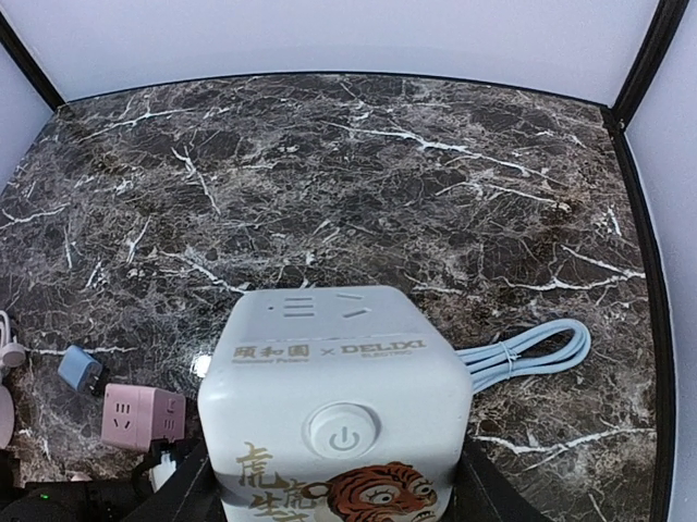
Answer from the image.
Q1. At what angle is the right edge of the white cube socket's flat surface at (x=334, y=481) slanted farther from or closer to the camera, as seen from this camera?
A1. Farther from the camera by 8 deg.

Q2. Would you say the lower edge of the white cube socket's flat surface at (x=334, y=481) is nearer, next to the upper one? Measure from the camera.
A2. No.

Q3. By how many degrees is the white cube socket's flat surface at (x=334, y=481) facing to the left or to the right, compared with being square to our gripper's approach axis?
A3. To the right by 7 deg.

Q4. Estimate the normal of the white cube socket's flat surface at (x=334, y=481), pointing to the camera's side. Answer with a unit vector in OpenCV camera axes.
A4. [0.13, 0.21, -0.97]

